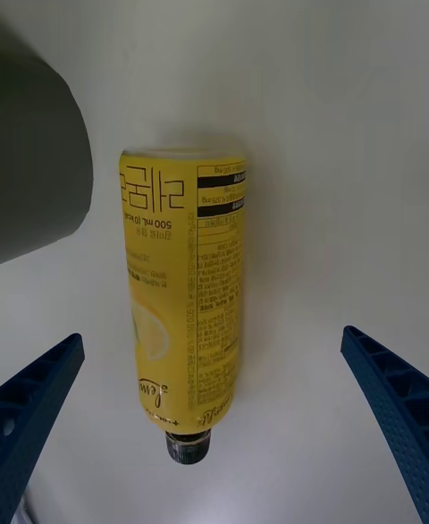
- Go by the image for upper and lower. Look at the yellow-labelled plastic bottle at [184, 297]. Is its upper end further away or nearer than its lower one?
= Nearer.
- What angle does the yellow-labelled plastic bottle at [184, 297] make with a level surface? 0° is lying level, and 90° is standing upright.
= 1 degree.
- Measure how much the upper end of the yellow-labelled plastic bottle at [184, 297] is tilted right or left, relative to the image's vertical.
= 1 degree left.
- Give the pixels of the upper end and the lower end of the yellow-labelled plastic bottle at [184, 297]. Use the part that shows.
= [183, 150] and [186, 464]
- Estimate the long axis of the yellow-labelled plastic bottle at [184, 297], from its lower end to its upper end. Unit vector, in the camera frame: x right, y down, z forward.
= x=0.02, y=-0.92, z=-0.39
